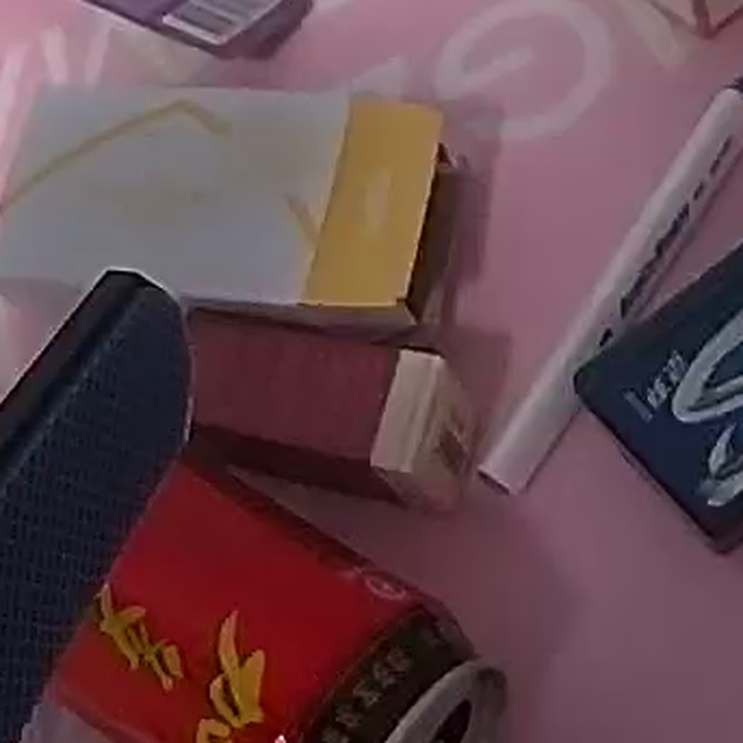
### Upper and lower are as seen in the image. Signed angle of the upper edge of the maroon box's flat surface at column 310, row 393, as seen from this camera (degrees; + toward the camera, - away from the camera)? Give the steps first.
Normal (right, down, forward): x=-0.32, y=-0.36, z=-0.88
Result: -22

